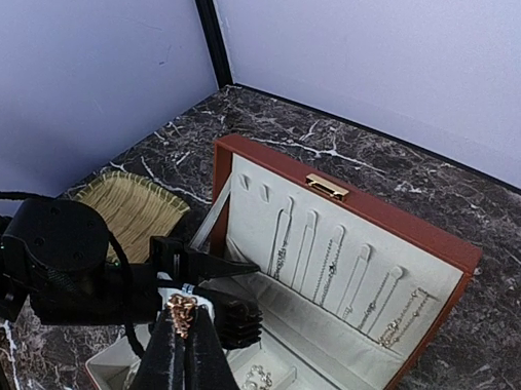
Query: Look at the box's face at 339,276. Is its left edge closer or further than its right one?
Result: Further.
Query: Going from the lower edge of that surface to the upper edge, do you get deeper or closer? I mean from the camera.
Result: Closer.
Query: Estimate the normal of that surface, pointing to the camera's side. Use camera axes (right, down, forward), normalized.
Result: (-0.69, 0.36, -0.63)
